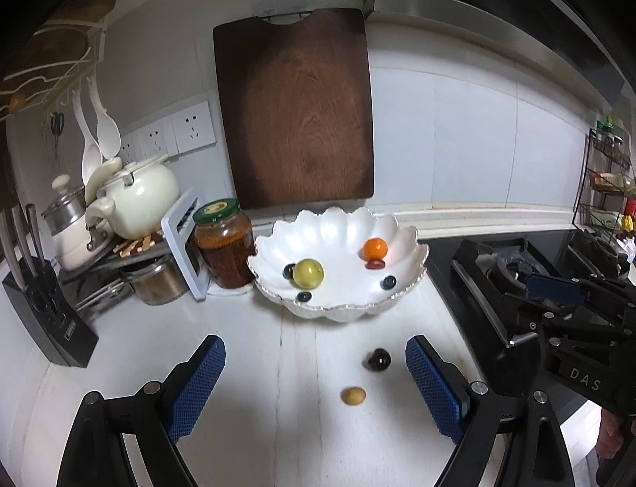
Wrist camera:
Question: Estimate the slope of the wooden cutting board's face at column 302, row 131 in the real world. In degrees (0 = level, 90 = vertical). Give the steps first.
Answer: Normal (right, down, forward): x=0.04, y=0.50, z=-0.86
Up: x=-0.10, y=-0.85, z=-0.52
Result: 89 degrees

